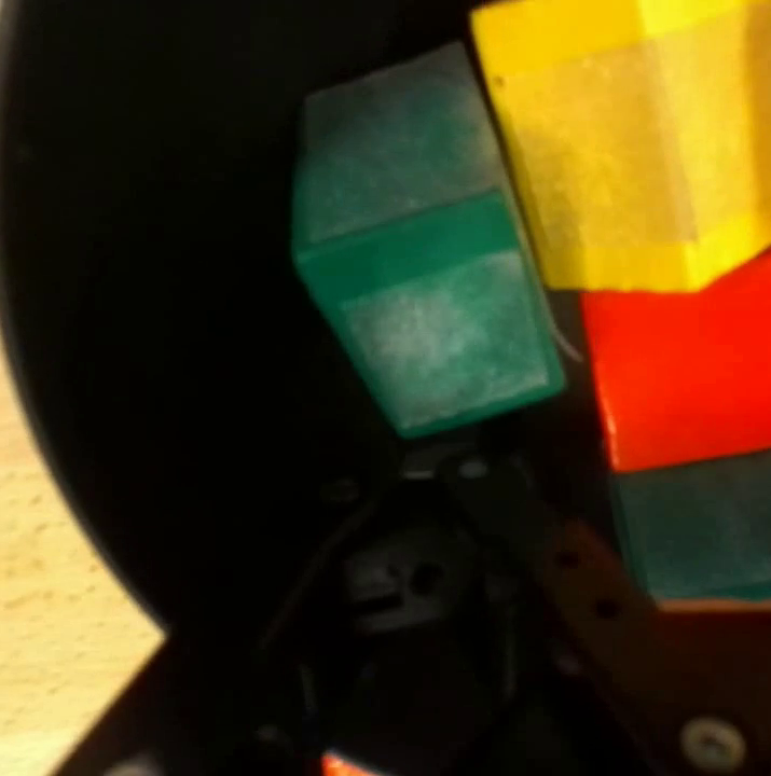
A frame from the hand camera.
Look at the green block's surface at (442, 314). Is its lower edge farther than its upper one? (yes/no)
Yes
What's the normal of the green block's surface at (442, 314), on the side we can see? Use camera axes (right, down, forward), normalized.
[0.00, 0.60, -0.80]
